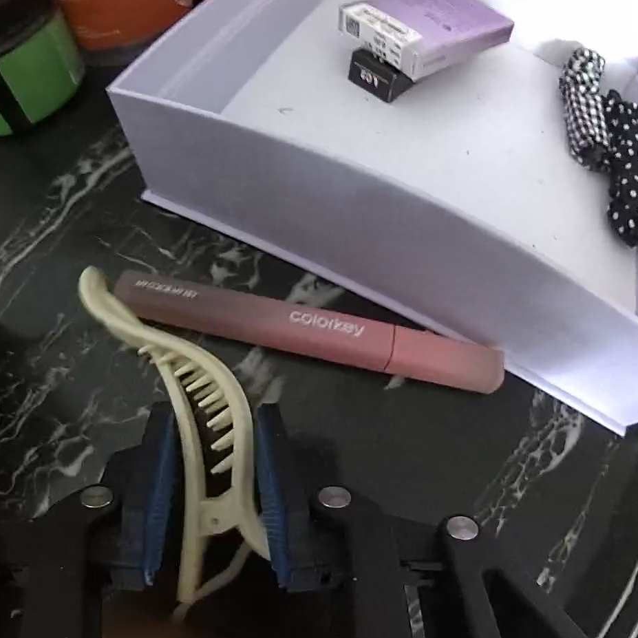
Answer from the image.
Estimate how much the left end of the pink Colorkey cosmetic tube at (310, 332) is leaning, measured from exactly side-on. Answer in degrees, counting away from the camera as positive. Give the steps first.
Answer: Ends: left (114, 288); right (504, 375)
Axis, right to left (right, down, forward): x=-0.98, y=-0.21, z=0.00
Result: 1
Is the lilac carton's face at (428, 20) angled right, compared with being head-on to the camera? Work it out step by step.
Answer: Normal (right, down, forward): x=0.09, y=-0.34, z=-0.94
Result: Yes.
